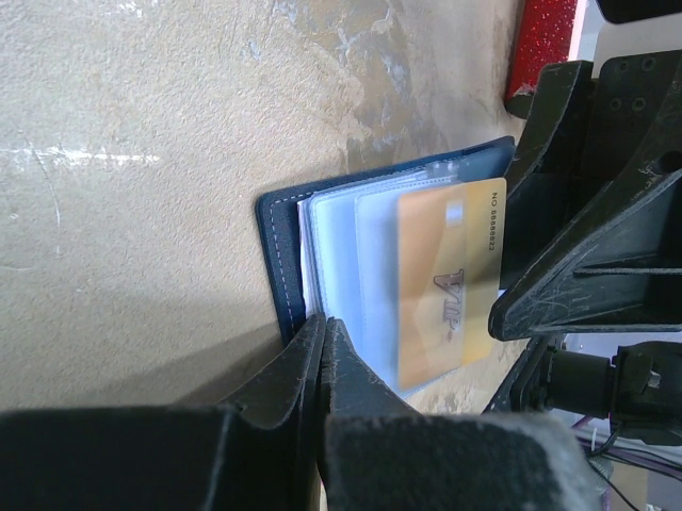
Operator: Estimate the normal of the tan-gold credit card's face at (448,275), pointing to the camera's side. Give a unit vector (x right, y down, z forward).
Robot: (0.38, 0.29, -0.88)
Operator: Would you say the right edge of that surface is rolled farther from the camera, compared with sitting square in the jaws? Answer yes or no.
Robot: yes
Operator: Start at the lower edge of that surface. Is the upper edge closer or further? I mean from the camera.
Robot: closer
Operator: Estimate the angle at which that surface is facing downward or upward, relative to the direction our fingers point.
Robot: upward by 29 degrees
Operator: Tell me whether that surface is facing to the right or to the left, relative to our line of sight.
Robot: to the right
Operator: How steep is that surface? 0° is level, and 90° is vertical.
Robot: 32 degrees
